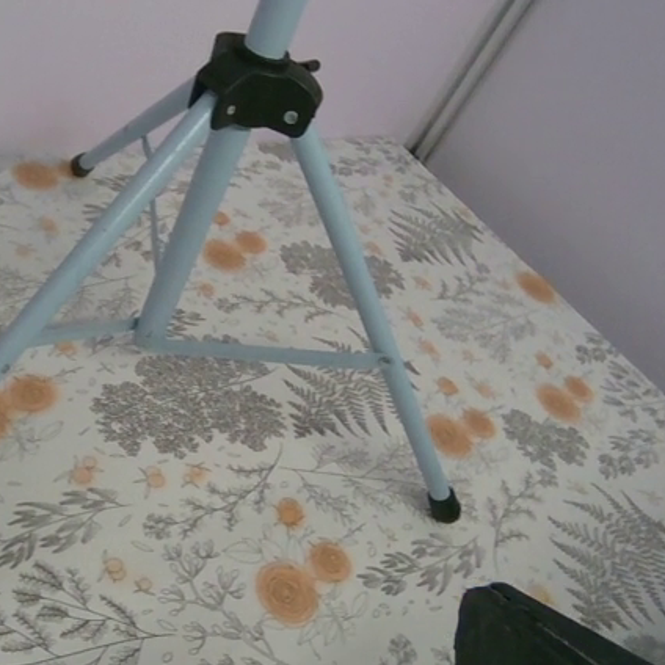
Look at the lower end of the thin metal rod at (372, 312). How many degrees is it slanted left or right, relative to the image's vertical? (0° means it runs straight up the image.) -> 21 degrees right
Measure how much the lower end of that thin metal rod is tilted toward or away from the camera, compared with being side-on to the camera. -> 38 degrees away
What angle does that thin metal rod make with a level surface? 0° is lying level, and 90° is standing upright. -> 45 degrees
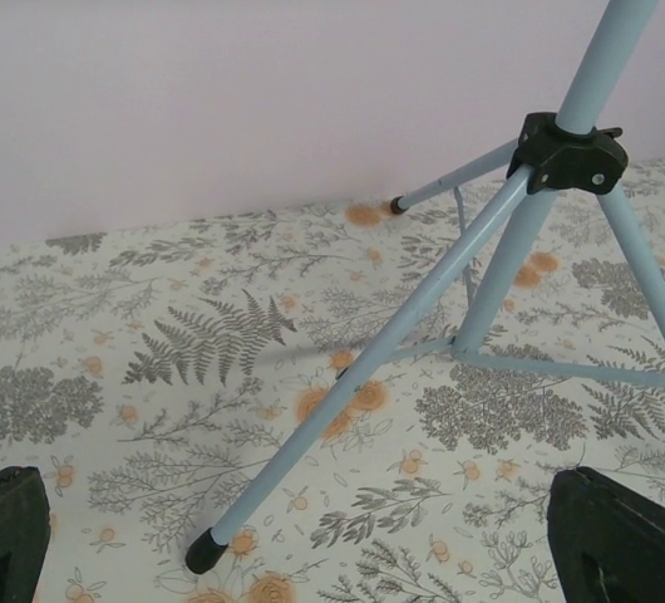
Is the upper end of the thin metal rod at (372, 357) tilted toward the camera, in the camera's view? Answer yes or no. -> yes
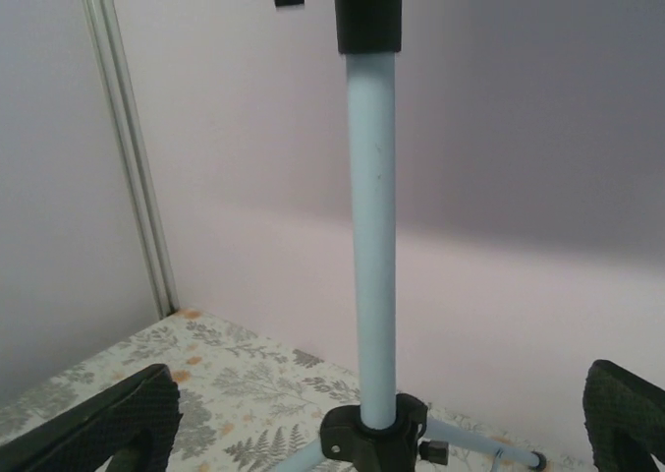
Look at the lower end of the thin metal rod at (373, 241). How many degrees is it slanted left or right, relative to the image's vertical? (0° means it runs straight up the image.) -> 2 degrees right
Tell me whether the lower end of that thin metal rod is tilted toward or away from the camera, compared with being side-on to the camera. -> away
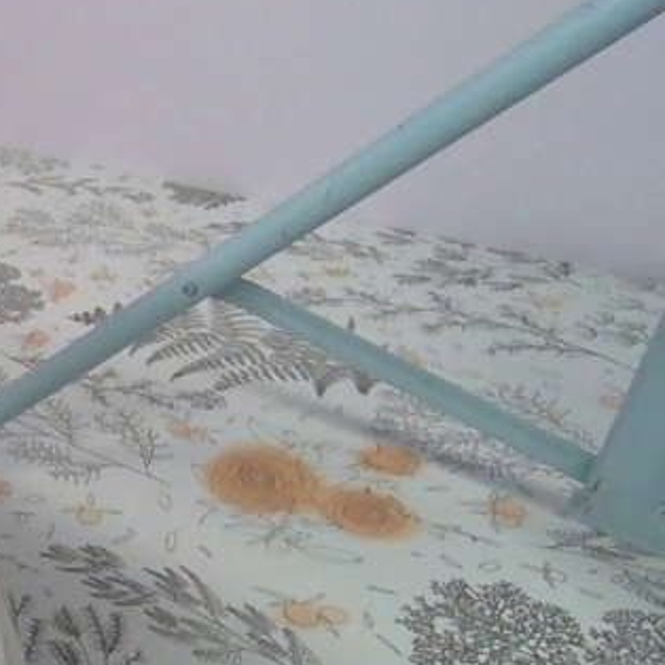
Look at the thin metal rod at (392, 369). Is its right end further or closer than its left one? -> further
